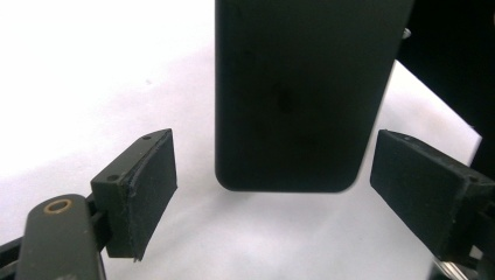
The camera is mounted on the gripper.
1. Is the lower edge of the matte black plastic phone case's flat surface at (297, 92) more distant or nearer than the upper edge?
more distant
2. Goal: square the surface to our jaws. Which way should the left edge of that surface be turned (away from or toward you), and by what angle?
turn it away from me by 3 degrees
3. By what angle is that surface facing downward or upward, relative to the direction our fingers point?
downward by 7 degrees
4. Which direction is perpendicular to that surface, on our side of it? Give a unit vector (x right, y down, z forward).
[0.06, 0.42, -0.91]
